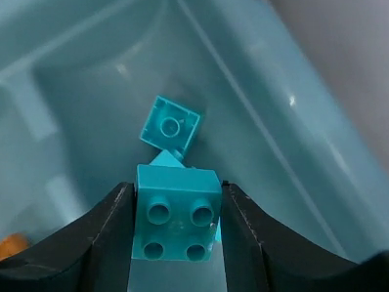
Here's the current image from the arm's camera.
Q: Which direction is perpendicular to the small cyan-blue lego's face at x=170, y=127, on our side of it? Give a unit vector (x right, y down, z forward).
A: [-0.10, -0.03, -0.99]
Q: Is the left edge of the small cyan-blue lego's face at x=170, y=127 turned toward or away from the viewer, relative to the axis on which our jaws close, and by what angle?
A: 7° away
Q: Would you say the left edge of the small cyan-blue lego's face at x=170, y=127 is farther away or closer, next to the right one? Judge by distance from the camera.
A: farther away
